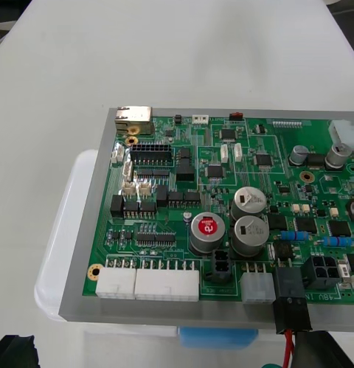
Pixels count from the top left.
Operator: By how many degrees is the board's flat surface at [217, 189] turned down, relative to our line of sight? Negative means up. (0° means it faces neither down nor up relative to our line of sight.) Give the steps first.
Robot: Normal (right, down, forward): x=-0.01, y=-0.64, z=-0.77
Result: -39
